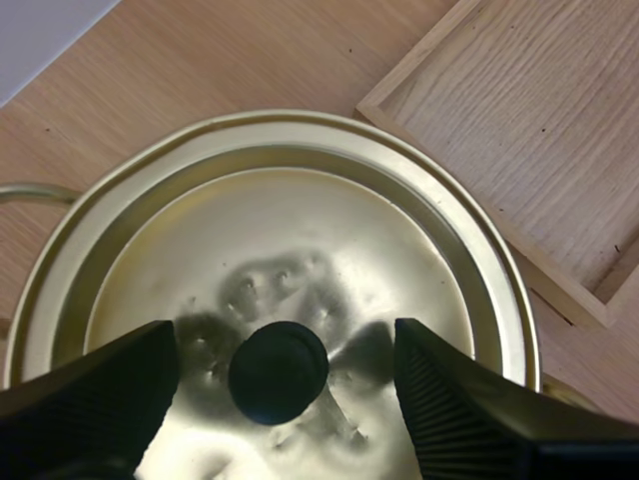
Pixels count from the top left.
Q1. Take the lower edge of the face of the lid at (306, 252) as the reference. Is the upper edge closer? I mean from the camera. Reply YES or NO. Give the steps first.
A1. Normal (right, down, forward): x=0.01, y=-0.18, z=-0.98
Result: NO

